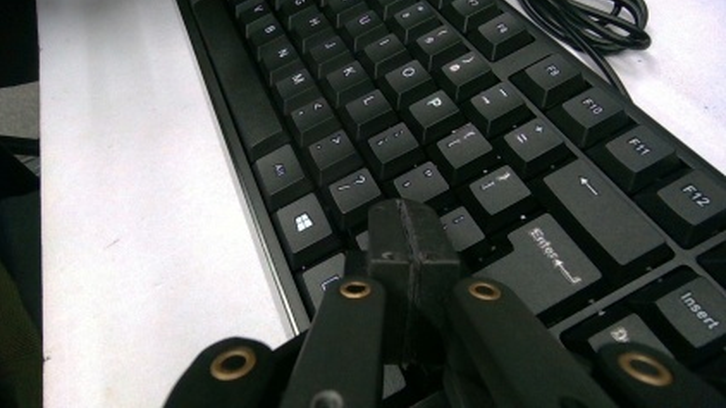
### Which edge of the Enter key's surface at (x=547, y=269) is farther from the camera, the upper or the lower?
The upper edge

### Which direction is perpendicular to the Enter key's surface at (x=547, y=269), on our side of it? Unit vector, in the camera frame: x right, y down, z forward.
x=-0.20, y=-0.44, z=-0.87

